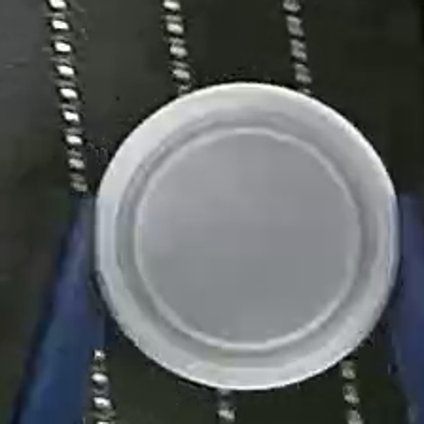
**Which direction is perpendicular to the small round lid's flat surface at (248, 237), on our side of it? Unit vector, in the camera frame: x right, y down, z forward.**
[-0.21, 0.06, -0.98]

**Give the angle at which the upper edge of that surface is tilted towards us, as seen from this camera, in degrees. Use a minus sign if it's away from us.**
5

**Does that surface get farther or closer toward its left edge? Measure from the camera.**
farther

